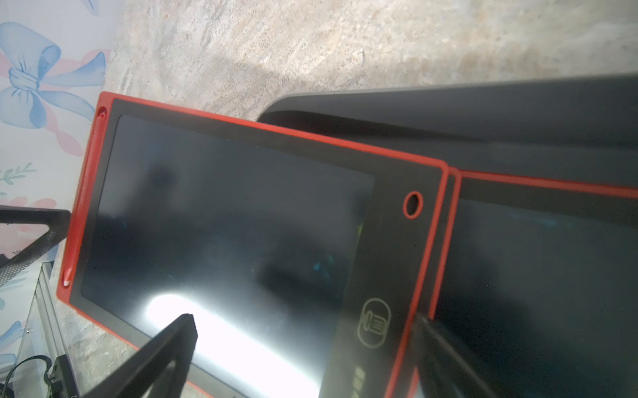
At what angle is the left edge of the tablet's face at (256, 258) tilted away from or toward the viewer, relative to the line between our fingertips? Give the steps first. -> Normal (right, down, forward): [-0.26, -0.08, -0.96]
Line between the fingertips: [1.00, 0.01, 0.06]
Result: Away from the viewer by 18 deg.
